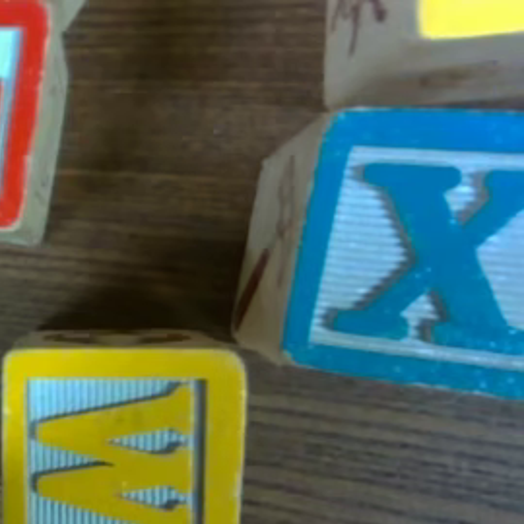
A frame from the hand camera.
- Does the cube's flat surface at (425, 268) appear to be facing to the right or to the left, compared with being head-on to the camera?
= Right
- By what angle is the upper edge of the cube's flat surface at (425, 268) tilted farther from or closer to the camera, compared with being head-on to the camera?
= 0 degrees
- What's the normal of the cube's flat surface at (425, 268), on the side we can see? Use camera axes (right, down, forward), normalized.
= x=0.19, y=-0.01, z=-0.98
